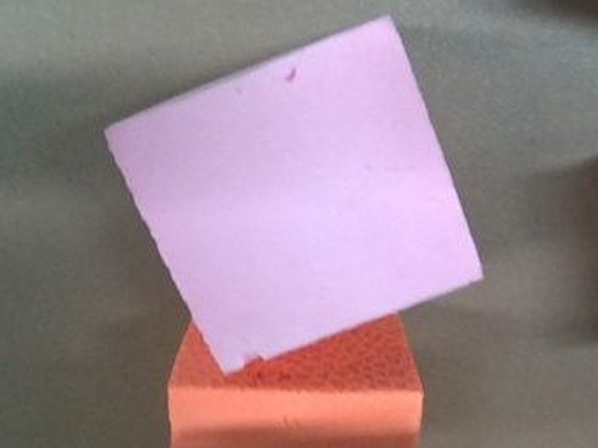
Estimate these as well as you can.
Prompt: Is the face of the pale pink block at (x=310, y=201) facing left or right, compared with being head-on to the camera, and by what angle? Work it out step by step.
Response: Normal (right, down, forward): x=-0.01, y=0.26, z=-0.96
Result: 0°

